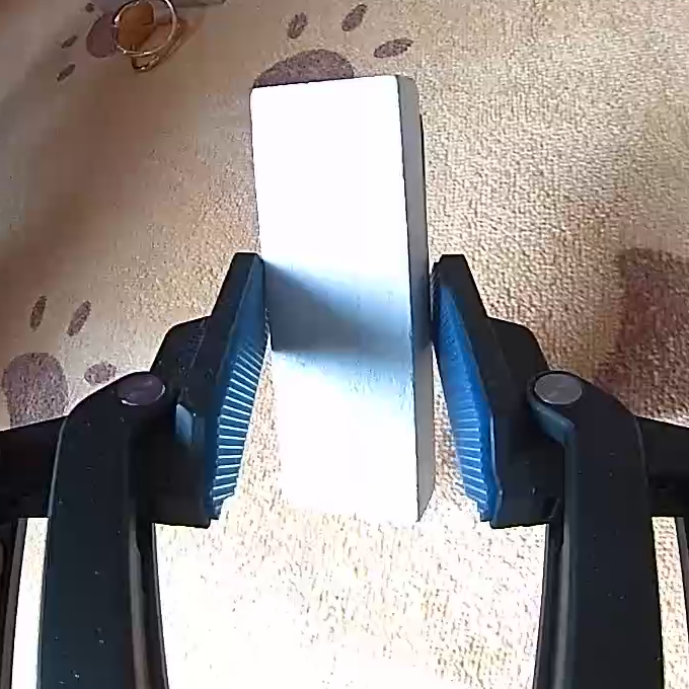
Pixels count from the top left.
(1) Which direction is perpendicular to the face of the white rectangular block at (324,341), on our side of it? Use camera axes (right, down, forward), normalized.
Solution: (-0.35, 0.31, -0.88)
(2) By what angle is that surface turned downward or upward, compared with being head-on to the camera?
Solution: 19° downward
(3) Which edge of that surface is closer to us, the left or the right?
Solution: The right edge
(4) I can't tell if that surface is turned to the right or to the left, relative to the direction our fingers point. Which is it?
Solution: To the left
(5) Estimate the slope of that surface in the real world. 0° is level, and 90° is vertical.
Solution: 34°
